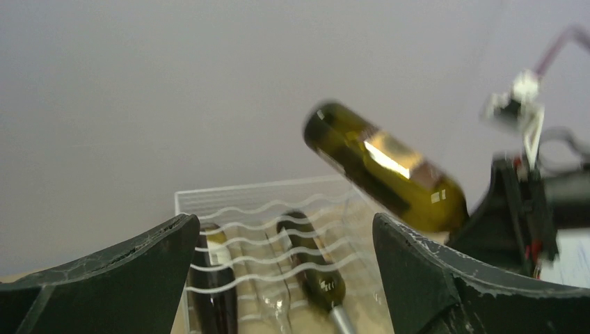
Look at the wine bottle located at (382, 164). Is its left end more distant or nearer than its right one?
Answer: More distant
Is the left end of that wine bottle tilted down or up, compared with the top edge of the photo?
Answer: Up
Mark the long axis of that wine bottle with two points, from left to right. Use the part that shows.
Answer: (310, 113) and (463, 222)
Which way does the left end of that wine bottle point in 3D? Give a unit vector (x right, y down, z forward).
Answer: x=-0.69, y=-0.58, z=0.43
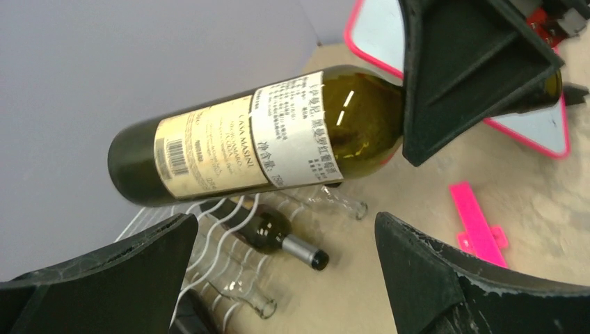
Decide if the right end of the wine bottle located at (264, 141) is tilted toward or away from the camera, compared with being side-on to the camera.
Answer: Toward
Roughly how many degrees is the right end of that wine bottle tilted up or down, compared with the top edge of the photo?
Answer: 11 degrees up
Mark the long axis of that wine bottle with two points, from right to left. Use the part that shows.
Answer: (407, 113) and (109, 173)
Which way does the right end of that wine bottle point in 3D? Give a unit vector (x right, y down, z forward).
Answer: x=0.94, y=-0.16, z=-0.30
